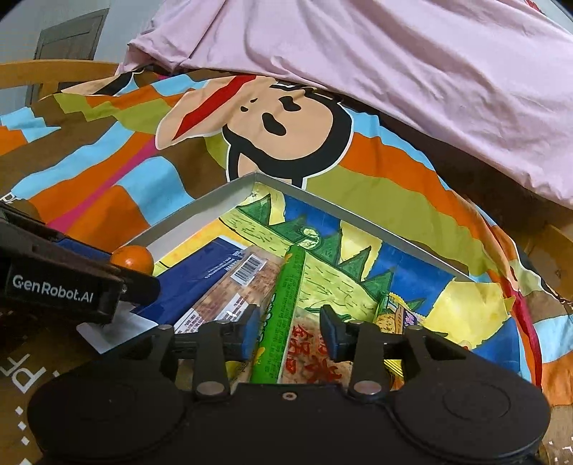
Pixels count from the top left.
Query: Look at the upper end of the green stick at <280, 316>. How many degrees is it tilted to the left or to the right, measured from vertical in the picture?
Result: 15 deg to the right
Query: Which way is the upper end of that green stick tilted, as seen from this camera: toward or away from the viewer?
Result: away from the viewer
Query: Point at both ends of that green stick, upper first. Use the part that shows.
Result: <298, 246> and <261, 385>
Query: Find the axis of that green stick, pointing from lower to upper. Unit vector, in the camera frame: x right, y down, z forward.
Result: [0.18, -0.55, 0.81]
